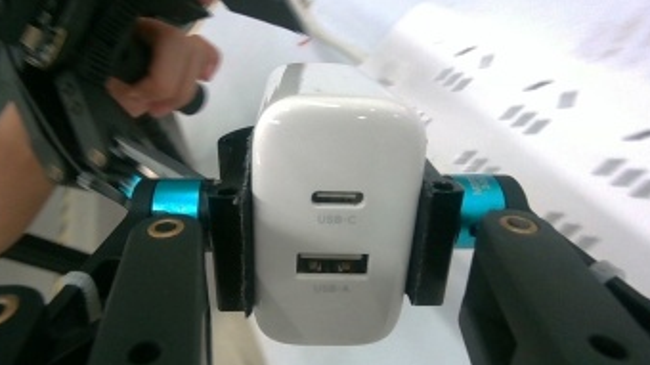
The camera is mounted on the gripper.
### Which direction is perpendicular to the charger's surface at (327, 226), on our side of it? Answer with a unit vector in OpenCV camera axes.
(0.06, 0.36, -0.93)

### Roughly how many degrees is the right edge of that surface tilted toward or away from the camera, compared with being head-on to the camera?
Away from the camera by 4°.

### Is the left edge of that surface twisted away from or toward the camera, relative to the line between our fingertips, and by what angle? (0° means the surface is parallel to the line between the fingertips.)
Away from the camera by 2°.

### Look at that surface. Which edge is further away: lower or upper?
The lower edge.

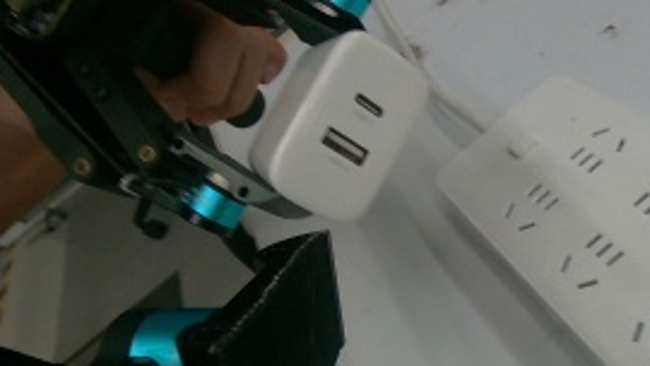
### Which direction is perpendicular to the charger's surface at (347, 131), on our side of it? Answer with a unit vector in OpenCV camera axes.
(0.11, 0.08, -0.99)

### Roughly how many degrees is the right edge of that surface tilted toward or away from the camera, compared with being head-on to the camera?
Away from the camera by 9°.

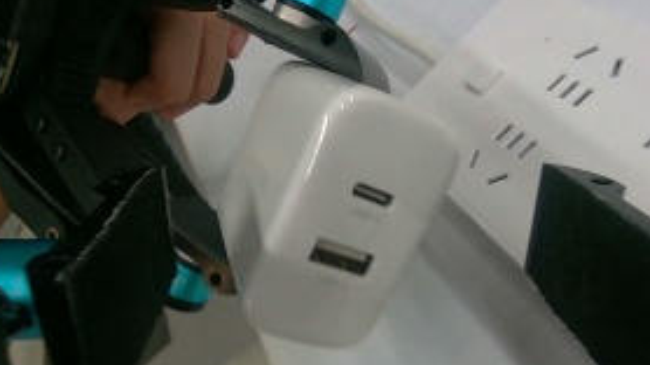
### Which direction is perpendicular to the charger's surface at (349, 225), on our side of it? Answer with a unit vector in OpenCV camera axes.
(0.14, 0.27, -0.95)

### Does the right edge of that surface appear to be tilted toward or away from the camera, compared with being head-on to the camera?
Away from the camera.

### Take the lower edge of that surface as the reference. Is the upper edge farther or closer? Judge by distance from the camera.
Closer.

